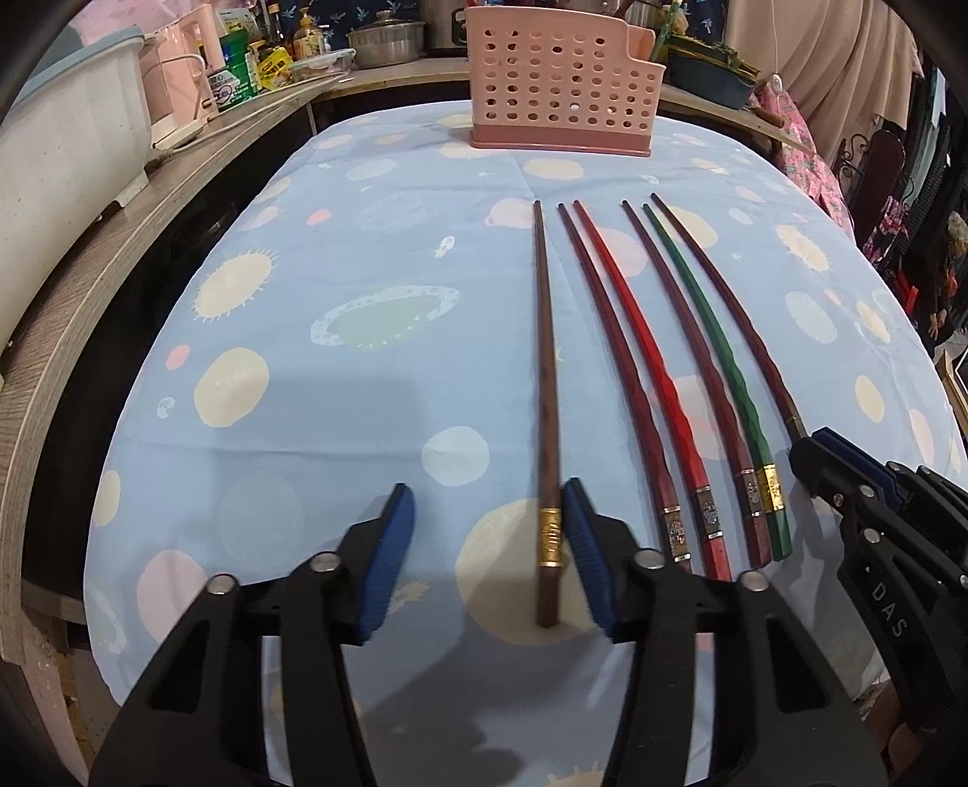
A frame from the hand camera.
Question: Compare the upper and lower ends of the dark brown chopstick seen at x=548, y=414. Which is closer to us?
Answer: lower

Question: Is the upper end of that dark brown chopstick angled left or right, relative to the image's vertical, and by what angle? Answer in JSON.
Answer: {"direction": "left", "degrees": 1}

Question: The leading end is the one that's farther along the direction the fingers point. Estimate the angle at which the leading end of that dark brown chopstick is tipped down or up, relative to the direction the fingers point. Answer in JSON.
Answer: {"direction": "up", "degrees": 42}

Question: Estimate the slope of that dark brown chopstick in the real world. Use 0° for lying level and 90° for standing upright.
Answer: 0 degrees

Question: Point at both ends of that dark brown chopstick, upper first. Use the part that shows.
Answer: x=536, y=201 and x=546, y=627

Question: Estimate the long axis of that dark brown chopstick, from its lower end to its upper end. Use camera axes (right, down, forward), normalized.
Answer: (0.07, -0.84, 0.53)

